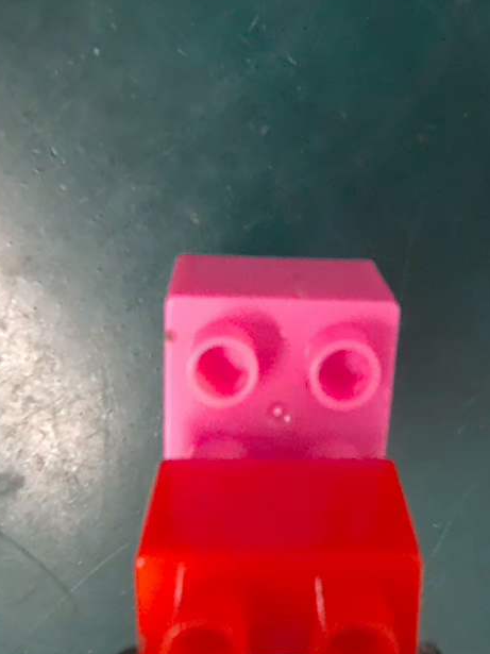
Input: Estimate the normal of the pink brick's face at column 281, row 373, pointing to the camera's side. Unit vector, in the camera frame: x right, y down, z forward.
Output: (-0.04, 0.19, -0.98)
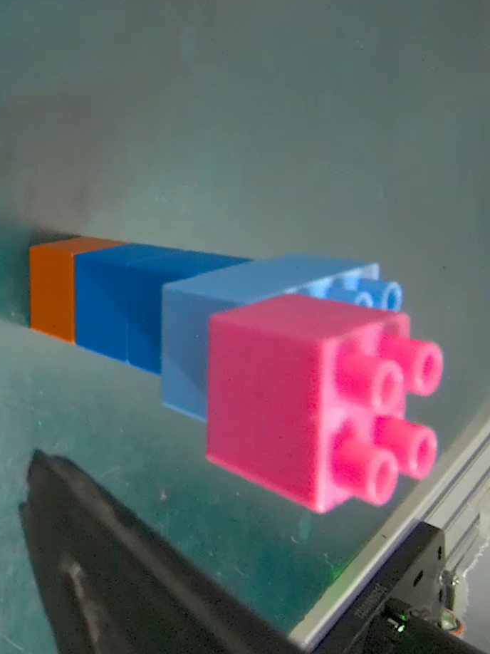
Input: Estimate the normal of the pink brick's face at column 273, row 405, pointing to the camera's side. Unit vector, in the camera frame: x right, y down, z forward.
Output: (-0.43, 0.16, -0.89)
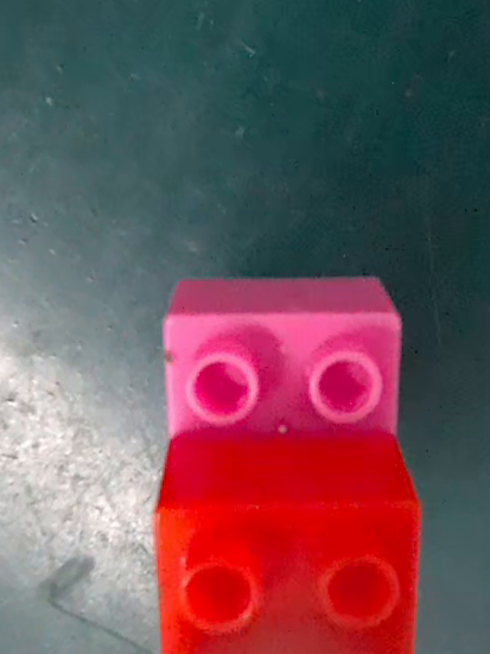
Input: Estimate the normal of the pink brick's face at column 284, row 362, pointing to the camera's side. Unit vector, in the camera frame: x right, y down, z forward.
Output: (-0.03, 0.18, -0.98)
